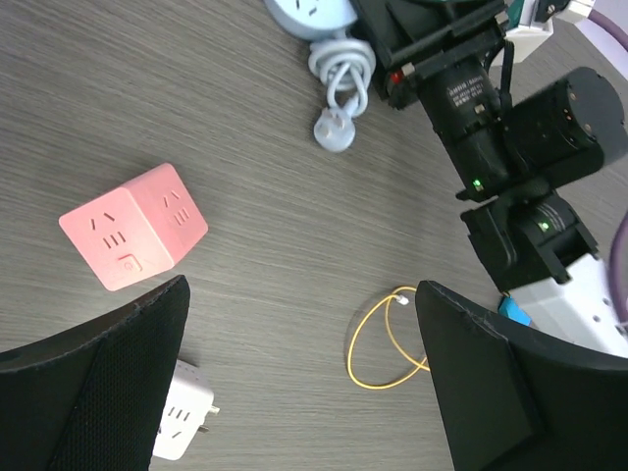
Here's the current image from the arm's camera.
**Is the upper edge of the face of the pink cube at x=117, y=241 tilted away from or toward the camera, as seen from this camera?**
toward

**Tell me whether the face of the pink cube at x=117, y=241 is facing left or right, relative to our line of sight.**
left

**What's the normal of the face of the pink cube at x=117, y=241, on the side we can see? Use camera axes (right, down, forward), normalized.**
x=-0.08, y=0.35, z=-0.93

